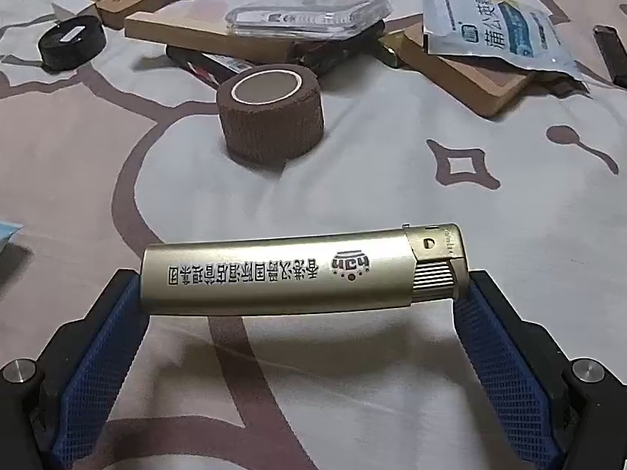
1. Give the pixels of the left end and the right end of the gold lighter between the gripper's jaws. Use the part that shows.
(140, 281) and (466, 260)
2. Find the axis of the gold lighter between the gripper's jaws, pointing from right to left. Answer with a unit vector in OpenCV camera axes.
x=-1.00, y=0.07, z=0.03
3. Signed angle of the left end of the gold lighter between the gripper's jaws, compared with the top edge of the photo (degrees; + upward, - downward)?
-4
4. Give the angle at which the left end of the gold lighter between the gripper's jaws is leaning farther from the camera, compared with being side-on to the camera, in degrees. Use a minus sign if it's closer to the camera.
4
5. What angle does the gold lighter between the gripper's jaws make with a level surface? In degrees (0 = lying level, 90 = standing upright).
1°
